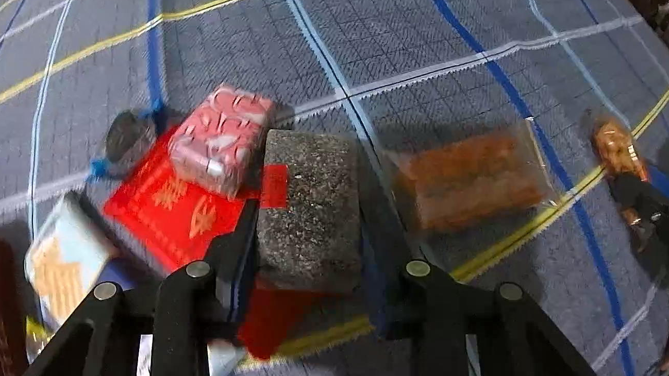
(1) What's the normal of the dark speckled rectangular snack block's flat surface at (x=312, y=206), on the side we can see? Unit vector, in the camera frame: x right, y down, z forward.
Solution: (0.11, -0.49, -0.87)
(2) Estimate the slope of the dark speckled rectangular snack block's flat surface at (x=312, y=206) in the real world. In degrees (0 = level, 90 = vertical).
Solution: 11 degrees.
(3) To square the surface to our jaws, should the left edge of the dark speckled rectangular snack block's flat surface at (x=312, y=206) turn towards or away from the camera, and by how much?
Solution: Turn it 2 degrees away from the camera.
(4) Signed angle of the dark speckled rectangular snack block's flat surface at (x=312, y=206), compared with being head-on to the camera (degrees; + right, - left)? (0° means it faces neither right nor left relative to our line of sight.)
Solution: 4
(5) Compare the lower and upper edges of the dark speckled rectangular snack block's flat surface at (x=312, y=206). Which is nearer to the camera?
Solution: Lower.
